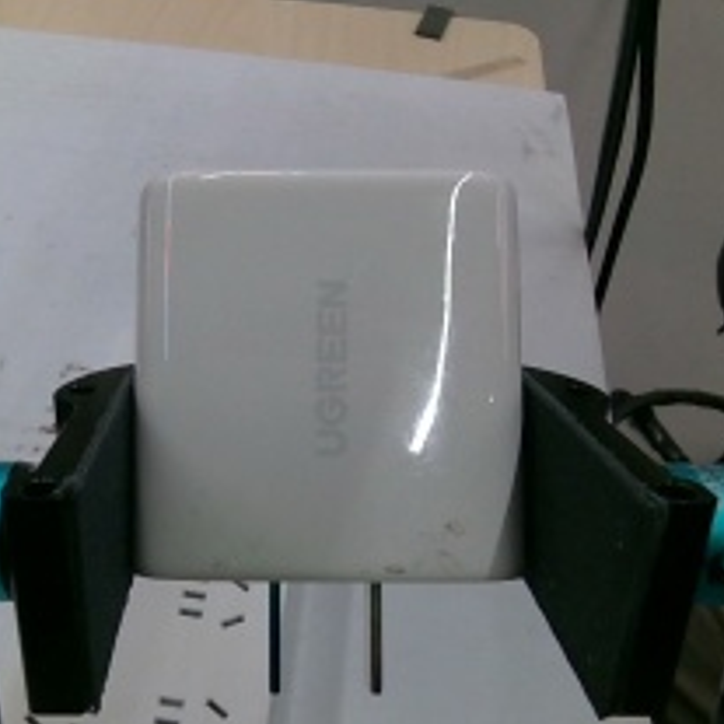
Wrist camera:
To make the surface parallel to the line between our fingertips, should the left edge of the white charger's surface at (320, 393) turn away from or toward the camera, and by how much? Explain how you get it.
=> Normal (right, down, forward): (0.11, -0.05, -0.99)
Line between the fingertips: (0.99, 0.01, 0.14)
Result: turn it 1 deg toward the camera
